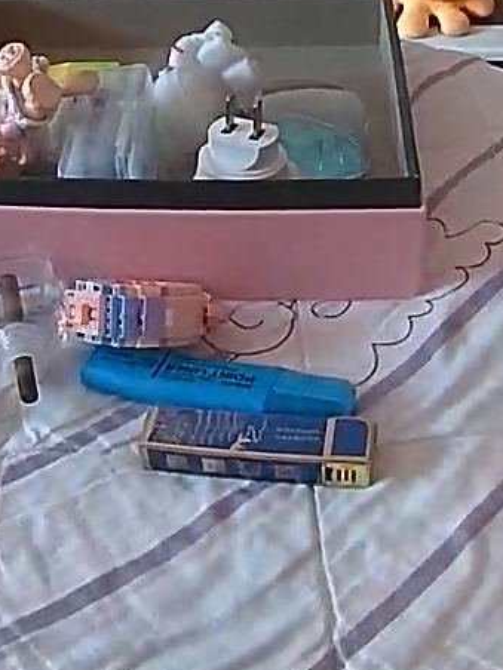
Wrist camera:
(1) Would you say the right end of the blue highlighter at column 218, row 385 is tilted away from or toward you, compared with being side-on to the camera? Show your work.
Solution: Ends: right column 356, row 399; left column 81, row 365
Axis, left to right (right, down, forward): x=0.96, y=0.10, z=-0.26
Result: Toward me
